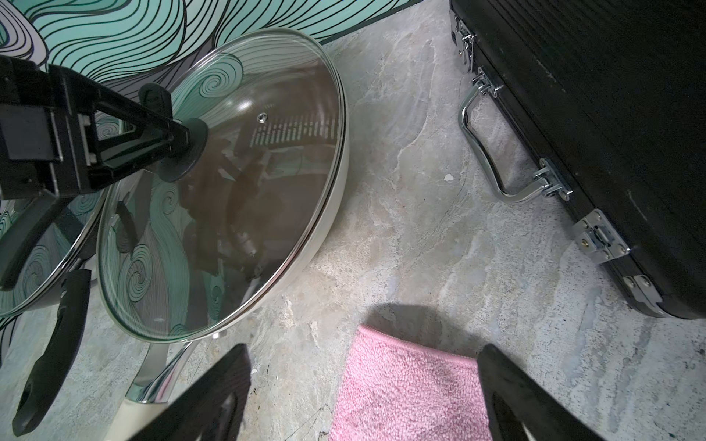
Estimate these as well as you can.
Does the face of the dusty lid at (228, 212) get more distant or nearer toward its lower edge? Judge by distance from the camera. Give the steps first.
Normal (right, down, forward): [-0.28, -0.32, -0.90]
Result: Nearer
